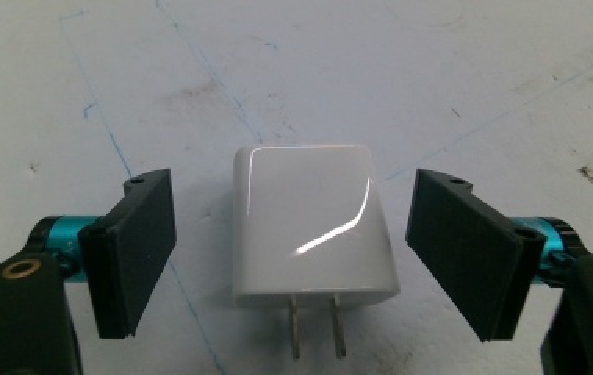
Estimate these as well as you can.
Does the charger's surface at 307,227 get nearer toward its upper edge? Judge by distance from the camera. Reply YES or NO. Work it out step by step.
Normal (right, down, forward): (0.11, -0.45, -0.88)
Result: NO
